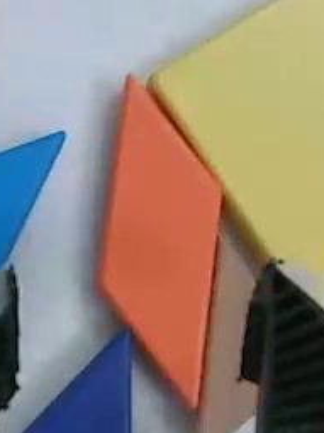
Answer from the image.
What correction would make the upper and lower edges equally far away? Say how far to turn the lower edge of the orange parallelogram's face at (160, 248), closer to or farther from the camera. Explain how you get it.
Normal (right, down, forward): [0.15, -0.12, -0.98]
Result: Turn it 4° farther from the camera
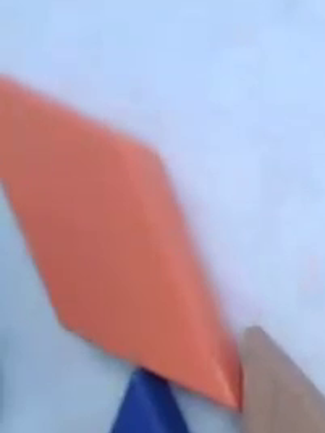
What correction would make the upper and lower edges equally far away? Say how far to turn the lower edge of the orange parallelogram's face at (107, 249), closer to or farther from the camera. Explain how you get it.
Normal (right, down, forward): [-0.47, -0.01, -0.88]
Result: Turn it 2° closer to the camera
